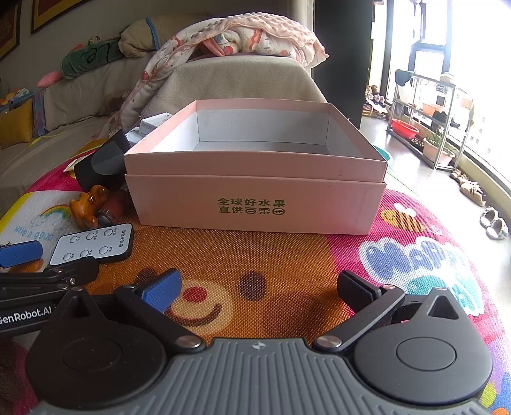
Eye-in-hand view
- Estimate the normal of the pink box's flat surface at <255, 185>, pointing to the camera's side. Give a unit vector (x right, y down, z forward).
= [-0.06, 0.53, -0.85]
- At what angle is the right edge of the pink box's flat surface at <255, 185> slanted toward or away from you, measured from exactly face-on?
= Toward me by 4°
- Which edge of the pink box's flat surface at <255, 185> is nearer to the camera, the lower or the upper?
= The upper edge
